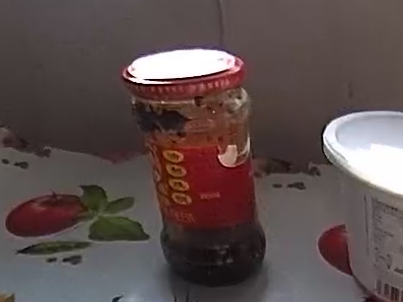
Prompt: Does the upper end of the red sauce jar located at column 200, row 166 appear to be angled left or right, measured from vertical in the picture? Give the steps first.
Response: Ends: upper column 173, row 49; lower column 220, row 286
Result: Left

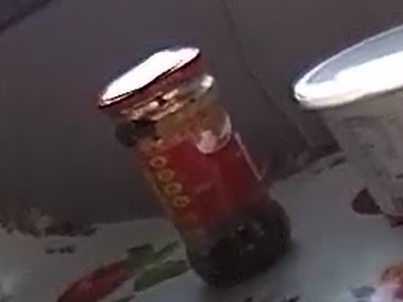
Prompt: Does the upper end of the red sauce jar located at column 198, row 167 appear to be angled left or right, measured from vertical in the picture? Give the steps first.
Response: Ends: upper column 142, row 60; lower column 254, row 274
Result: Left

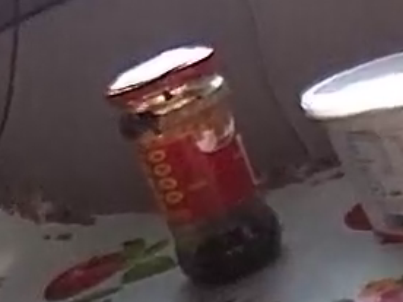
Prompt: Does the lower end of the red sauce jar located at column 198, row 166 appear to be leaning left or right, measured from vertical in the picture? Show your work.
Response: Ends: lower column 243, row 277; upper column 154, row 56
Result: Right

